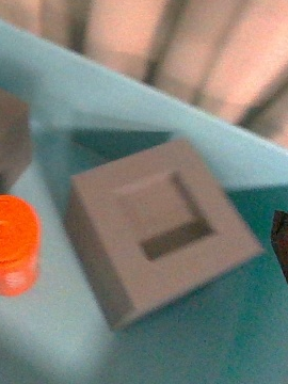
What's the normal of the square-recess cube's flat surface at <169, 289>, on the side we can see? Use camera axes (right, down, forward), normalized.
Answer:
x=0.23, y=-0.47, z=-0.85
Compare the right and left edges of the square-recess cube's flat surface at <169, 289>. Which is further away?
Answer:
The right edge.
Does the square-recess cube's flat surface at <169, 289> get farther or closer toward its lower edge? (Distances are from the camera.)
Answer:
Closer.
